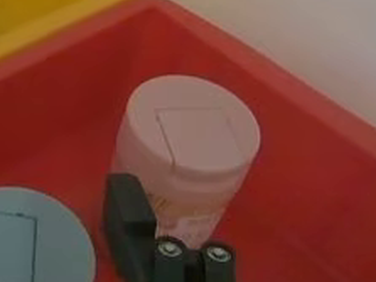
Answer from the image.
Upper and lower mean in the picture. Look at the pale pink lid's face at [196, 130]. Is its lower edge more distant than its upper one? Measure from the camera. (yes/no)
No
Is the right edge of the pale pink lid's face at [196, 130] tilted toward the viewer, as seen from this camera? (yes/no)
No
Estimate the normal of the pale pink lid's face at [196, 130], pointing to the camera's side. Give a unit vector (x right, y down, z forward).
(0.26, -0.63, -0.74)
